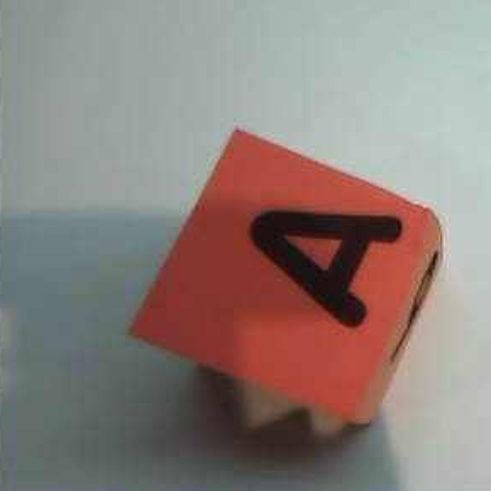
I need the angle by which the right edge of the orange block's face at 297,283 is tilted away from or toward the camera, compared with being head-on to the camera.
toward by 10 deg

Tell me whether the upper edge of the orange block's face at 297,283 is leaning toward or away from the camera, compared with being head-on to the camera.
away

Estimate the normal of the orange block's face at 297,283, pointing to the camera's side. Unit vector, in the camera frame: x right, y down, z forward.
(-0.22, -0.23, -0.95)

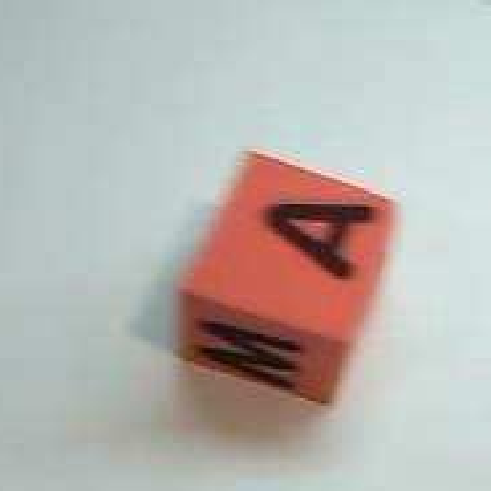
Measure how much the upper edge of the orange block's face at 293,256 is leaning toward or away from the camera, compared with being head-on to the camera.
away by 27 deg

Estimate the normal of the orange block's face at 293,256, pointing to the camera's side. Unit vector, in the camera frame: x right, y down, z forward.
(0.03, -0.46, -0.89)

